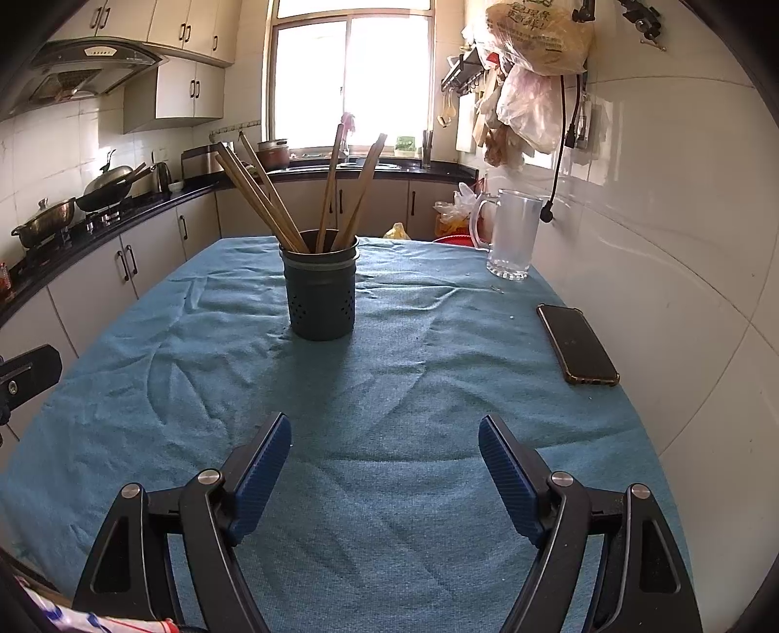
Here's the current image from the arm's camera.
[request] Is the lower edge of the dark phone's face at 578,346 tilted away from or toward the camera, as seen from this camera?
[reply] toward
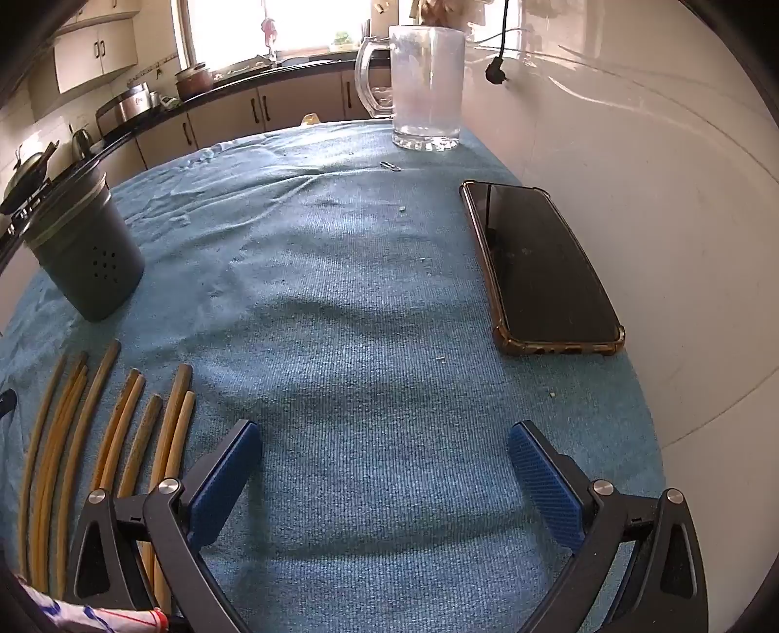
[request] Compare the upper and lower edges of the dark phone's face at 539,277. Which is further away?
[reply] upper
